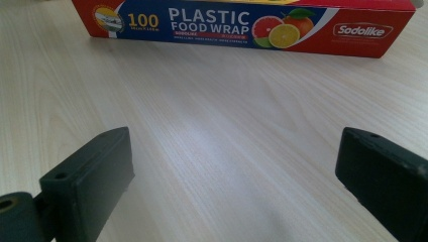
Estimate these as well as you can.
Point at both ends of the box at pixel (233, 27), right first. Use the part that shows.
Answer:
(405, 33) and (77, 22)
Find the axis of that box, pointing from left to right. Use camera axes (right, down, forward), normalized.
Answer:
x=0.99, y=0.10, z=-0.14
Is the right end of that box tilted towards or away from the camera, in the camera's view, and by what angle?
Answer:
7 deg towards.
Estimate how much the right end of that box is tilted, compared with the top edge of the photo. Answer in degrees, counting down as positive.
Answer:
2
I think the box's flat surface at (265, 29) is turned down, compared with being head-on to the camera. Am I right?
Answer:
Yes.
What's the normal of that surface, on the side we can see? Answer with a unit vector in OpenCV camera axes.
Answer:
x=-0.17, y=0.76, z=-0.63
